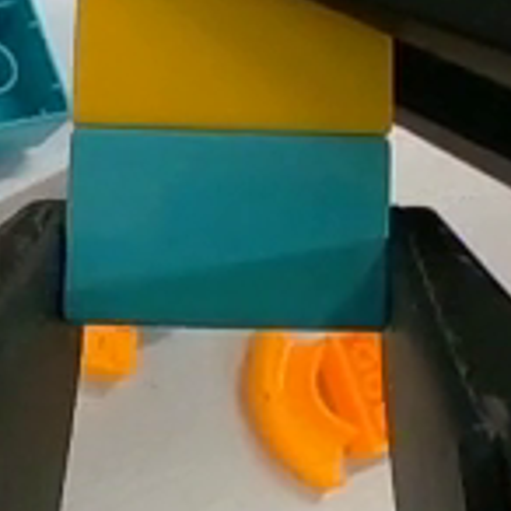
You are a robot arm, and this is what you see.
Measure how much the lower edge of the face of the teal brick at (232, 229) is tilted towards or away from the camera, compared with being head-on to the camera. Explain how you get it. Normal (right, down, forward): x=0.03, y=0.02, z=-1.00
Result: 0 deg.
